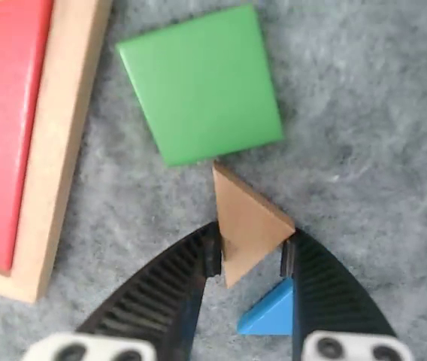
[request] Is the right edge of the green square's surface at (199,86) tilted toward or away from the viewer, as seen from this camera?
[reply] Toward.
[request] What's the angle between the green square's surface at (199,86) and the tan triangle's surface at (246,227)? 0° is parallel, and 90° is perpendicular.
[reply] 5 deg.
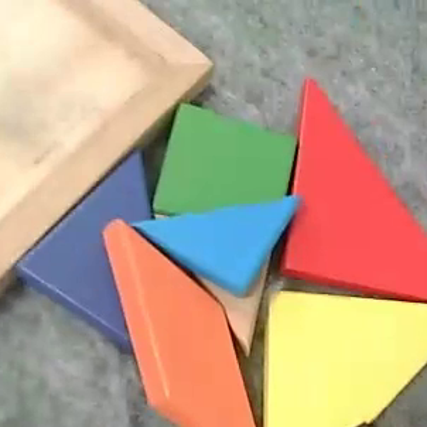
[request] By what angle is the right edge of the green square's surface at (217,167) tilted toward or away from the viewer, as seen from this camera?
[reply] Away by 7 deg.
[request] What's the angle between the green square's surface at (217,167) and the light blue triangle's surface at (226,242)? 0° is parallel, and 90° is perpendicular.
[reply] 2 deg.
